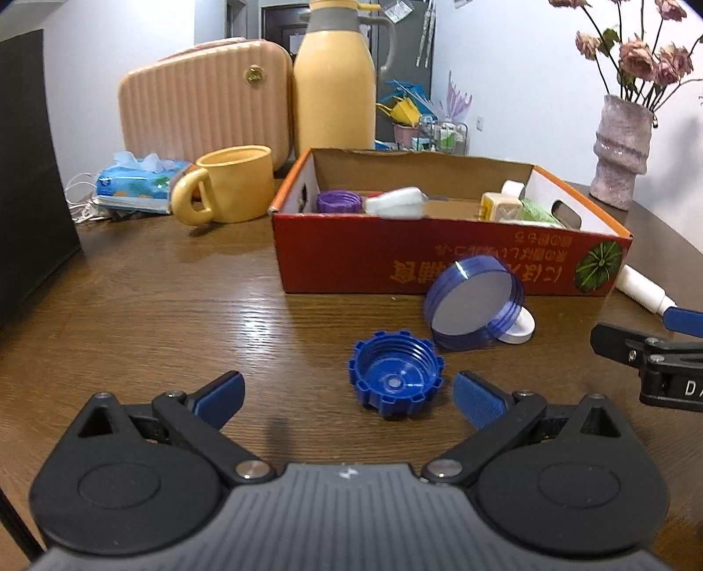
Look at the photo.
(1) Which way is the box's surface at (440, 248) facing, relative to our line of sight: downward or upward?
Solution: Down
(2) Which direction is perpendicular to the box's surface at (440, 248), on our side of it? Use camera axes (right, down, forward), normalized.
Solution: x=0.00, y=0.63, z=-0.77
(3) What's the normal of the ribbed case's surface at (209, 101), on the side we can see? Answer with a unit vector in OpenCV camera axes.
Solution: x=0.08, y=0.58, z=-0.81
